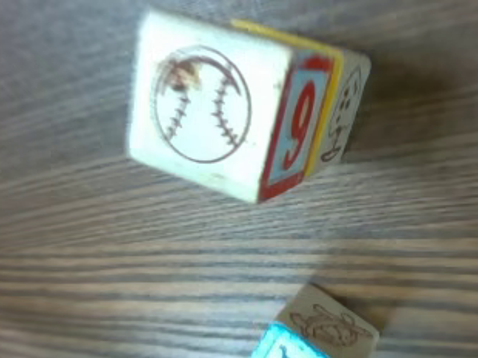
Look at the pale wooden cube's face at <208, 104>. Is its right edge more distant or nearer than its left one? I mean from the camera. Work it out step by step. Normal (right, down, forward): [-0.45, 0.15, -0.88]
Result: nearer
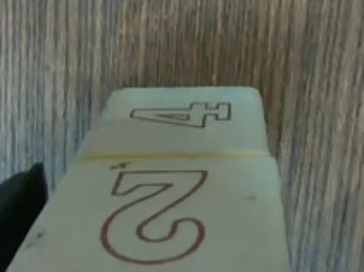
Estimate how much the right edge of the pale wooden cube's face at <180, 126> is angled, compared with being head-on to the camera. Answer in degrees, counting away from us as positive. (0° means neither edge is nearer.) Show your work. Normal (right, down, forward): [-0.03, -0.92, -0.40]
Result: -4
